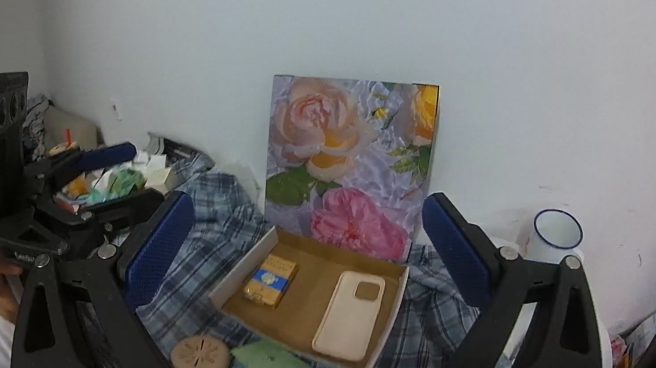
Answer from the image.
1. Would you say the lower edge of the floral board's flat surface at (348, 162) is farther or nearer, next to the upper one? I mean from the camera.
Farther.
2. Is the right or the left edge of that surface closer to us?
Right.
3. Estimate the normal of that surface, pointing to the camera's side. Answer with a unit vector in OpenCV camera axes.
[-0.44, 0.24, -0.87]
